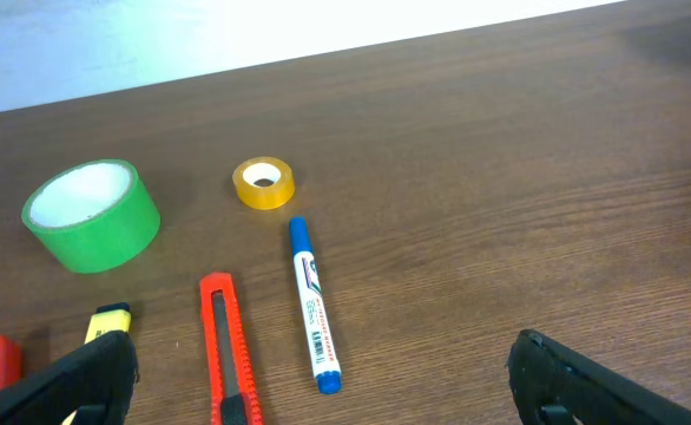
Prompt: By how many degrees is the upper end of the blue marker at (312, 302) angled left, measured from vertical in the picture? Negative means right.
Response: 12

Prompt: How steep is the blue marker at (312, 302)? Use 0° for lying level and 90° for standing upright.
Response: 2°

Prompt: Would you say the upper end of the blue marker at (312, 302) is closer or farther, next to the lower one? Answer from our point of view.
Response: farther

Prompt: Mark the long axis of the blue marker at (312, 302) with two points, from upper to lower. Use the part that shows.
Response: (294, 217) and (331, 394)

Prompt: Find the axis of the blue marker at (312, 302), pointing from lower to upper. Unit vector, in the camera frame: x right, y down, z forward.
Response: x=-0.23, y=-0.64, z=0.73

